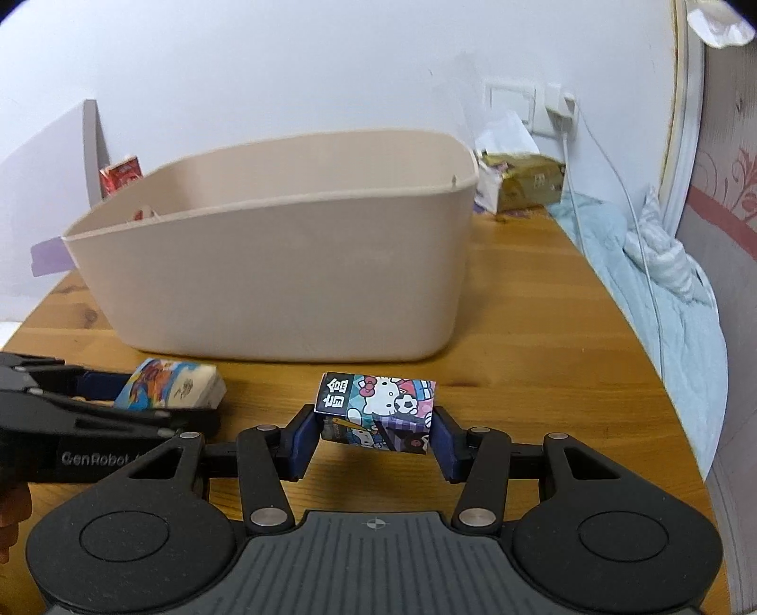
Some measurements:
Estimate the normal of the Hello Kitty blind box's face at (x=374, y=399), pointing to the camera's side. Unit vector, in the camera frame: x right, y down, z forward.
x=-0.04, y=-0.76, z=-0.64

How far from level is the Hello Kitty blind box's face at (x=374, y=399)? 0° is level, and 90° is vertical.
3°

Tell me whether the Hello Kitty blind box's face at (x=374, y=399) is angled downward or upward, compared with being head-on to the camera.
up

